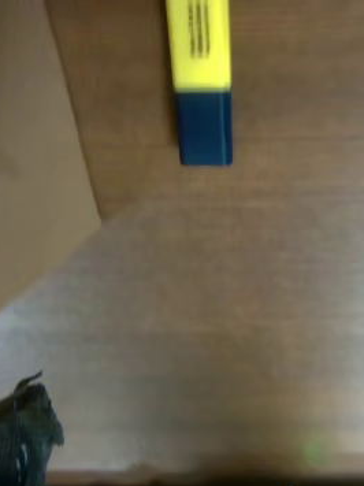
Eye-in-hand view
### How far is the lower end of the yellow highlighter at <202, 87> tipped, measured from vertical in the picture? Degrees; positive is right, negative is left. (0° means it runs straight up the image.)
3

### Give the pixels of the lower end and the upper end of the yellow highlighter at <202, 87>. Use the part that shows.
<206, 165> and <198, 0>

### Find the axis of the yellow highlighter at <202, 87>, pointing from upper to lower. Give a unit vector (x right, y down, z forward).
[0.07, 0.92, 0.38]

